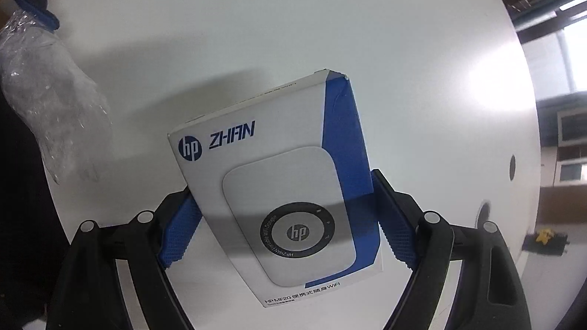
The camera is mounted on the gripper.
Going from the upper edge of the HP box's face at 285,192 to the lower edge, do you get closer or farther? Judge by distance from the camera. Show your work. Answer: Normal (right, down, forward): [0.14, 0.32, -0.94]
Result: farther
